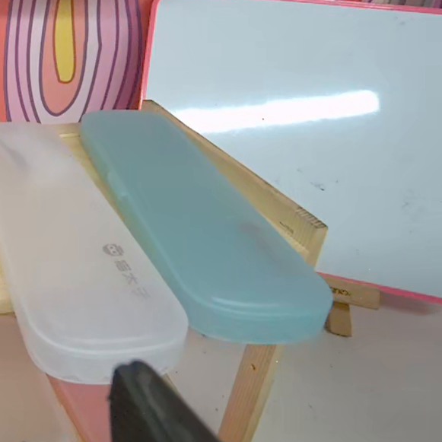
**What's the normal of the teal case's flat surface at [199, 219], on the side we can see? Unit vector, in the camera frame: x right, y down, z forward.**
x=0.22, y=-0.83, z=-0.52

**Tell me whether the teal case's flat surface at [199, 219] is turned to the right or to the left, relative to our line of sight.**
Right

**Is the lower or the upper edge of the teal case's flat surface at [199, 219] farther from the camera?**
Upper

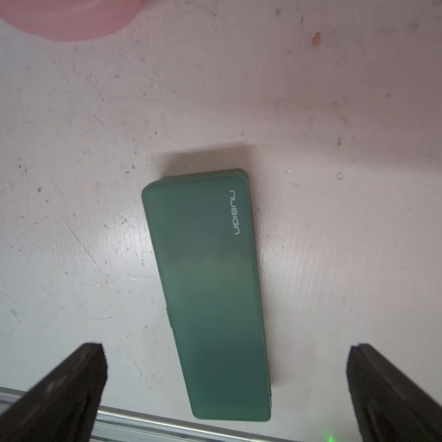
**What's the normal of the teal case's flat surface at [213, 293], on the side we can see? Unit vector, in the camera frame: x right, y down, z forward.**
x=-0.11, y=0.34, z=-0.93

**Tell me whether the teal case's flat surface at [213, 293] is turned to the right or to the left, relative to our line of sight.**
Left

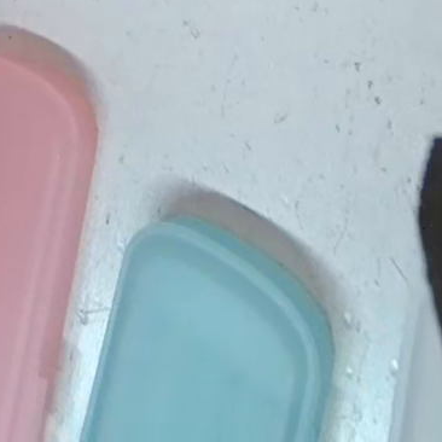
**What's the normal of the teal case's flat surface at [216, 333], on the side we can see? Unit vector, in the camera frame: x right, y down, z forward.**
x=-0.50, y=0.26, z=-0.83

